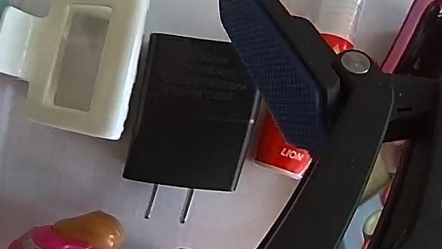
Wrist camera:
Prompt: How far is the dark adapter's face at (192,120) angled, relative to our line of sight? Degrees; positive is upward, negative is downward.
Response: -8

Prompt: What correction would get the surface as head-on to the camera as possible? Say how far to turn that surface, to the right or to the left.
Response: Turn it to the left by 7 degrees.

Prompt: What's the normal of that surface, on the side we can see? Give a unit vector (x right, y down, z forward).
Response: (0.19, 0.14, -0.97)

